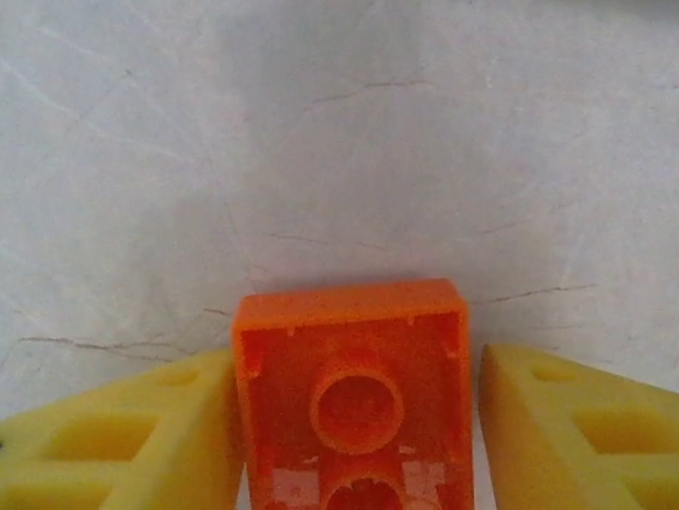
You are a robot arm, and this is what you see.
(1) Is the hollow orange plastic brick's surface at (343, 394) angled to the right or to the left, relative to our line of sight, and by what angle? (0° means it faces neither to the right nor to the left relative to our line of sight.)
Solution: 2 degrees to the right
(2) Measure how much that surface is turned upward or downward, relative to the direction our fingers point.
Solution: 20 degrees upward
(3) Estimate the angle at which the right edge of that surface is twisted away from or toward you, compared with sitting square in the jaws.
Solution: 3 degrees away from me
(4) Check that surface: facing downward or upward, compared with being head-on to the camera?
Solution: Downward
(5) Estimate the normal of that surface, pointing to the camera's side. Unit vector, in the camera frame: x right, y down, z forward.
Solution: (0.02, 0.26, -0.96)
